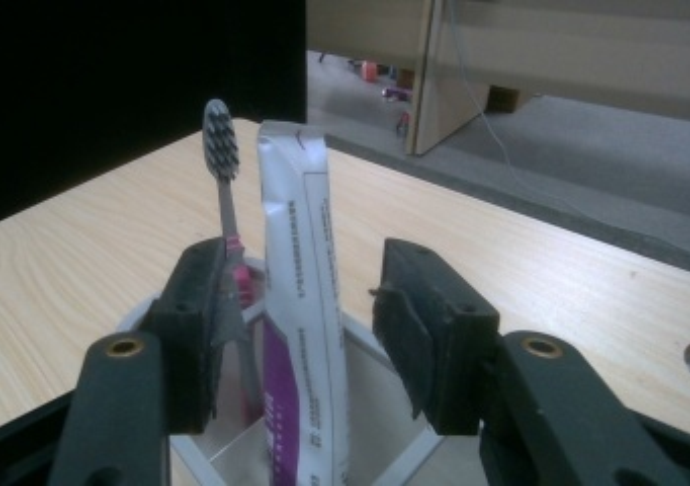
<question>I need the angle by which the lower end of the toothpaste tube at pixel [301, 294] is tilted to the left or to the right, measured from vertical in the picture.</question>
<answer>To the right by 3°.</answer>
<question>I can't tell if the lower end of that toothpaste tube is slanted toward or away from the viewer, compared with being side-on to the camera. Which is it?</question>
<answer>Away from the viewer.</answer>
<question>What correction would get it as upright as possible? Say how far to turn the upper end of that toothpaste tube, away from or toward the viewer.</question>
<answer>Turn it toward the viewer by 28°.</answer>
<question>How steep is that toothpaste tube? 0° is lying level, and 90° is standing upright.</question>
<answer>62°.</answer>
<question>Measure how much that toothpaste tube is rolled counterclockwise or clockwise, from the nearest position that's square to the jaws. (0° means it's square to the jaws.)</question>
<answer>Counterclockwise by 4°.</answer>
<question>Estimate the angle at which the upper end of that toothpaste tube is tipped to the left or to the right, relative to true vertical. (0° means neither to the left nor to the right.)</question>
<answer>To the left by 1°.</answer>
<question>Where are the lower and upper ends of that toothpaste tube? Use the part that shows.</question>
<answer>[312, 485] and [292, 120]</answer>
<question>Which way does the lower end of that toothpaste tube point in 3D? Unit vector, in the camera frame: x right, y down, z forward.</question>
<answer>x=0.04, y=0.98, z=0.20</answer>
